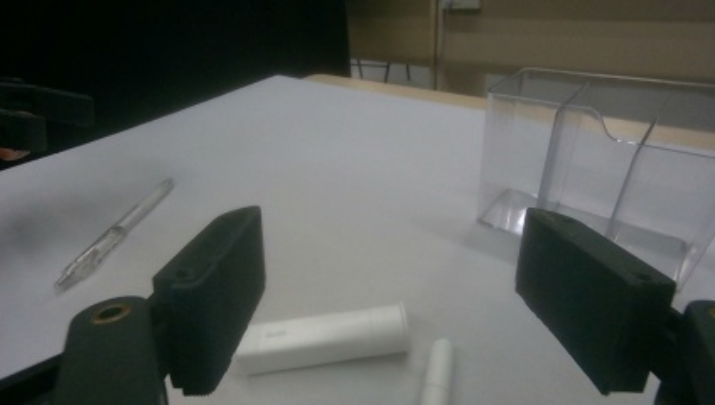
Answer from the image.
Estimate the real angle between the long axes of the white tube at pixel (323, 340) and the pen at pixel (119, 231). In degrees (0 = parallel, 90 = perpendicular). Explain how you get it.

Ends: left (235, 353); right (407, 327)
Axis, right to left (right, down, forward): (-0.99, 0.15, 0.01)
Other ends: right (171, 180); left (57, 290)
Other axis, left to right: (0.16, -0.59, 0.79)
Result: 76 degrees

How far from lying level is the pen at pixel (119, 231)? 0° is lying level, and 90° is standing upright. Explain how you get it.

Ends: right (171, 180); left (57, 290)
Axis, left to right (right, down, forward): (0.16, -0.59, 0.79)
Up: (-0.09, -0.82, -0.57)
Result: 1 degree

